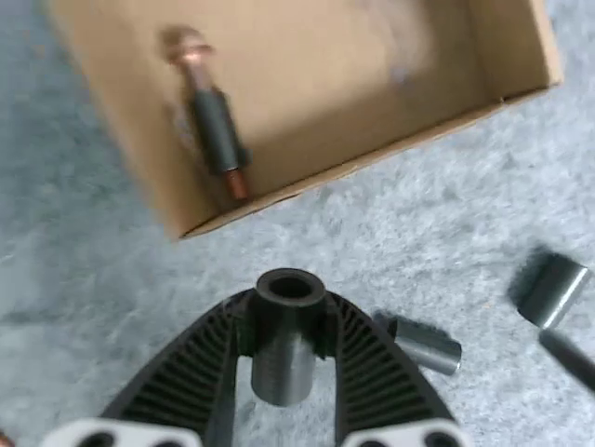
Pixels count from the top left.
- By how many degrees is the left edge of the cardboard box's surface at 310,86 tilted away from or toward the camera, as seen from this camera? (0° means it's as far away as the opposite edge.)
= Away from the camera by 5 deg
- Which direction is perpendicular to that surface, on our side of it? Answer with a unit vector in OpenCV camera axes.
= (-0.11, 0.22, -0.97)
